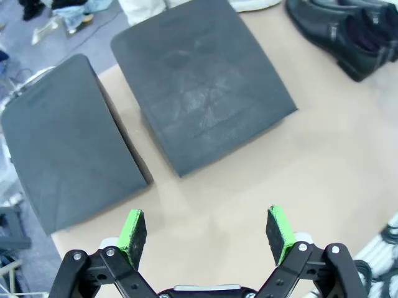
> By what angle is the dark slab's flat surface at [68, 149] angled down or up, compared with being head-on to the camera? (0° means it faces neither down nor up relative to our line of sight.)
1° up.
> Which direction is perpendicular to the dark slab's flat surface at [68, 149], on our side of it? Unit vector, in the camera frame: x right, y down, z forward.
x=0.09, y=-0.01, z=-1.00
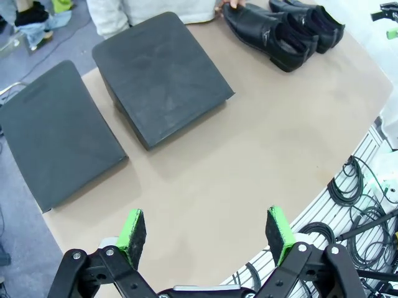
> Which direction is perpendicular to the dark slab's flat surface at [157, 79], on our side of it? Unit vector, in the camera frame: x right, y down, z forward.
x=0.25, y=-0.08, z=-0.97
